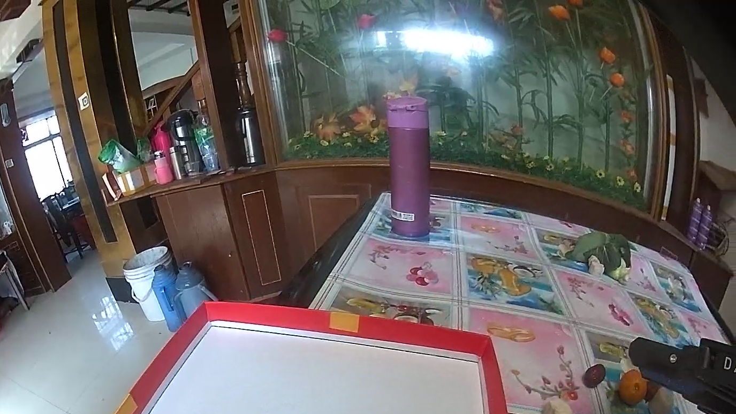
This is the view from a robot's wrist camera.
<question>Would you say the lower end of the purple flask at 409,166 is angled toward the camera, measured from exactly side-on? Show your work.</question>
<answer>Ends: lower 410,237; upper 404,96
Axis, upper to lower (right, down, forward): (0.04, 0.96, 0.28)
Result: No.</answer>
